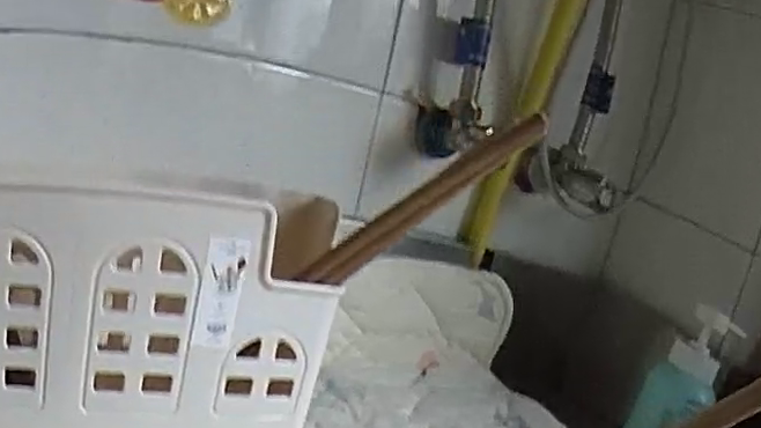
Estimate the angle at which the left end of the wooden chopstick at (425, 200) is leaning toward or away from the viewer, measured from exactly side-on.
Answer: away by 12°
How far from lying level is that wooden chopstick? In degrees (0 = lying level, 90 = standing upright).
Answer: 54°
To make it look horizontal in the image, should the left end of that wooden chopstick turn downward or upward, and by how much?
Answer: turn it up by 36°
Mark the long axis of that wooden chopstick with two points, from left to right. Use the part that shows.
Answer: (307, 289) and (544, 117)
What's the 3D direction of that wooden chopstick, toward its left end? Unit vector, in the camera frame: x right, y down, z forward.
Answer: x=-0.75, y=0.61, z=0.26
